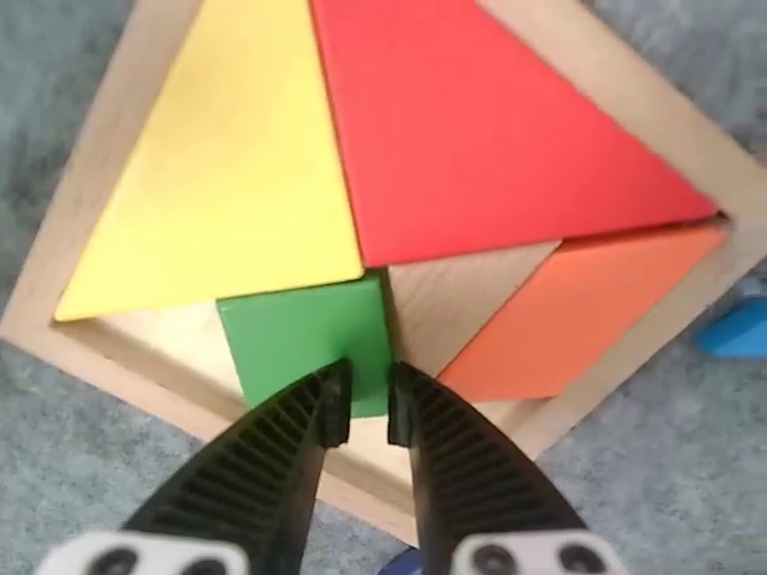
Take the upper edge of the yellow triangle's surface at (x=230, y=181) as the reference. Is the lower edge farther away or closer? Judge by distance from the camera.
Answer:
farther away
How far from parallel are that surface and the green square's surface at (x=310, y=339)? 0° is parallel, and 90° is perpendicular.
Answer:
2 degrees
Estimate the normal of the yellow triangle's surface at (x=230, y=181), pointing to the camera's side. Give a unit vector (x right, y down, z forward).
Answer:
(-0.04, 0.44, -0.90)
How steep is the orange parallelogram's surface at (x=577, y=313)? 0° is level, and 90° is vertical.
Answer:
4 degrees
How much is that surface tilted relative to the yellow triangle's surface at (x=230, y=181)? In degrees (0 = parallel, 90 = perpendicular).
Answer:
3 degrees
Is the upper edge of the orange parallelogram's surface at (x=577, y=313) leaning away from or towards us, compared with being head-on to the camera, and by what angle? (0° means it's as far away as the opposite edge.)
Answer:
31 degrees towards us
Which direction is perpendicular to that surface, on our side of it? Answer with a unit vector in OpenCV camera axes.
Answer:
(-0.08, 0.46, -0.88)
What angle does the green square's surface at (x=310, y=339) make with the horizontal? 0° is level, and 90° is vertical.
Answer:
4 degrees
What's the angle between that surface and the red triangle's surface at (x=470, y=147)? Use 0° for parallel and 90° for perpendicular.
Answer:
2 degrees
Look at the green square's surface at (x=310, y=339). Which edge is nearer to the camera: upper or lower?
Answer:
the upper edge
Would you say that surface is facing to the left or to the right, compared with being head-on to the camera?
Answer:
to the left
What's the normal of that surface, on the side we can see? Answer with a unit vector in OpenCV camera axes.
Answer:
(-0.07, 0.43, -0.90)
